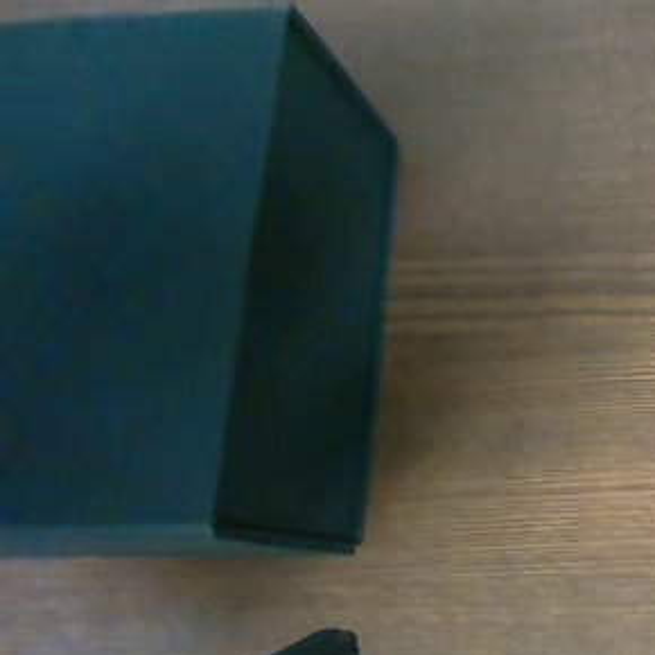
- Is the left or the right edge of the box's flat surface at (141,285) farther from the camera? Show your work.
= Normal (right, down, forward): (-0.47, -0.35, -0.81)
Result: Left
